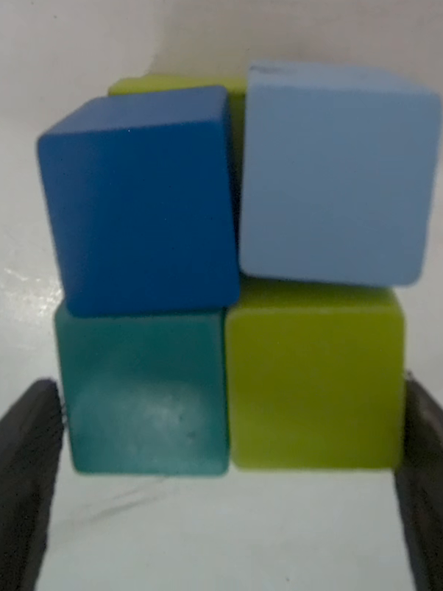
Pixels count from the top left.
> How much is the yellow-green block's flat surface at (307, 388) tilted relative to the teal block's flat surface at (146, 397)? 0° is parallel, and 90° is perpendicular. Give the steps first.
Normal (right, down, forward): x=-0.07, y=0.49, z=-0.87
Other normal: x=-0.07, y=0.51, z=-0.85
Result: 2 deg
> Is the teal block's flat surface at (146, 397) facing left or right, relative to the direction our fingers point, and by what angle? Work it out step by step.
Normal (right, down, forward): x=-0.07, y=0.51, z=-0.85
Fingers: x=-0.01, y=-0.70, z=0.71
Result: 5 deg left
